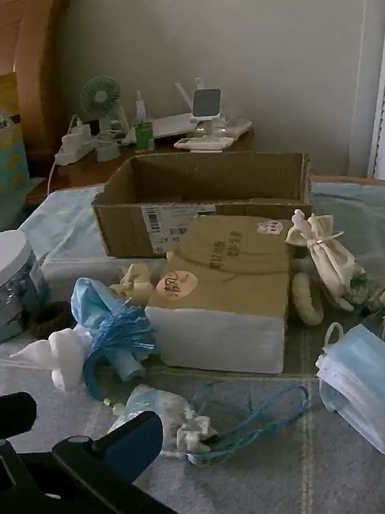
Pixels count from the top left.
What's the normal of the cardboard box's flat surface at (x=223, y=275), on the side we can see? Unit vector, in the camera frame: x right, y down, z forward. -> (-0.11, -0.81, -0.57)
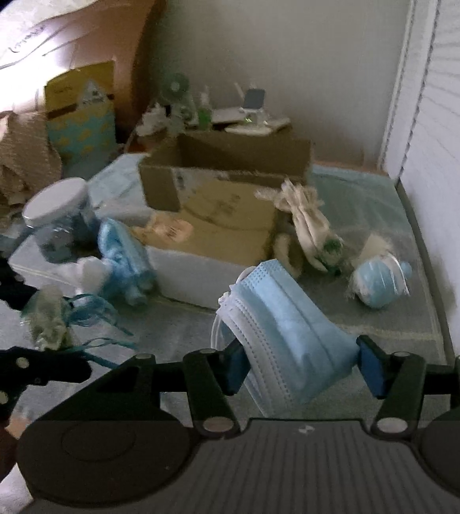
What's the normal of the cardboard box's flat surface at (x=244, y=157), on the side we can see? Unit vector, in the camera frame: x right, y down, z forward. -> (-0.31, 0.56, -0.77)
